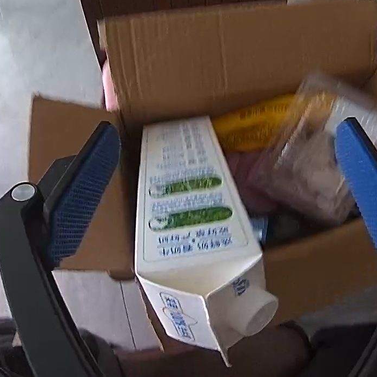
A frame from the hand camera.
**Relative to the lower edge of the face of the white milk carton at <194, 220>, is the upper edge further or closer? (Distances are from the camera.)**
Further

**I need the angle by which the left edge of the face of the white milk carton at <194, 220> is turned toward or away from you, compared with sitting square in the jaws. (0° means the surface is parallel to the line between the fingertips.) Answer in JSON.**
{"direction": "away", "degrees": 7}

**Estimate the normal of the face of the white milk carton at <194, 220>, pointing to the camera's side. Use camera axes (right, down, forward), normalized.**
x=-0.16, y=-0.79, z=-0.59

